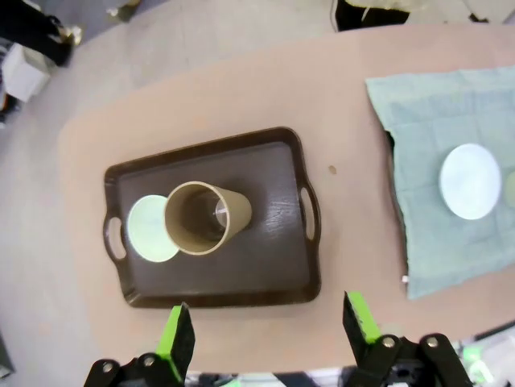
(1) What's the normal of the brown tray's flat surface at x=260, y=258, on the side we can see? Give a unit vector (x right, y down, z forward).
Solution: [-0.22, 0.01, -0.98]
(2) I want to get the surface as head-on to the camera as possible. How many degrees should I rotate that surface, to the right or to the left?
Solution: turn it to the right by 12 deg
